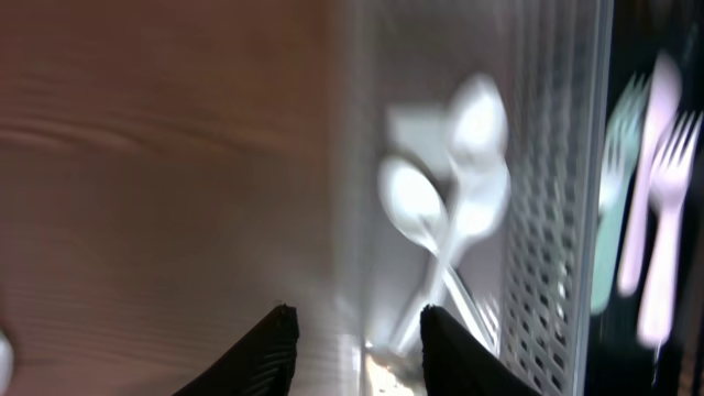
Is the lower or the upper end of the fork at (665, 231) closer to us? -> upper
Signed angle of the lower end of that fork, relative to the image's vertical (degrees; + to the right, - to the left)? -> -5
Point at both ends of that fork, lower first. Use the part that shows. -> (655, 348) and (676, 114)
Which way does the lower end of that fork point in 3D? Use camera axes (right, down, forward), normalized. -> [0.00, 0.99, 0.10]
